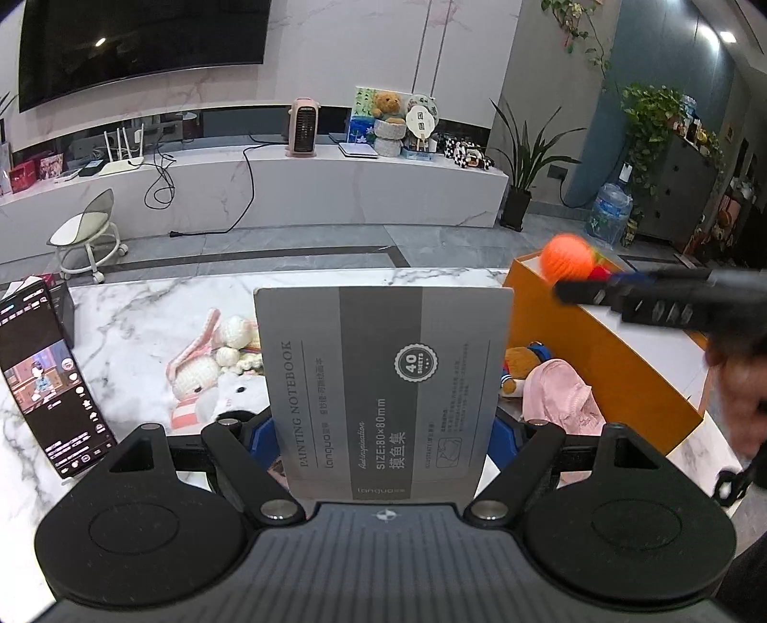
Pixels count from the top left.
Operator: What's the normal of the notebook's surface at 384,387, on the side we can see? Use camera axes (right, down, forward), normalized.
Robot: [0.01, 0.27, -0.96]
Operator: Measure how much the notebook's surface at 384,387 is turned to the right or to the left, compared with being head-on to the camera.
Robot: Right by 1°
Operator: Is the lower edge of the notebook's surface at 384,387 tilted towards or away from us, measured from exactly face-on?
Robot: Away
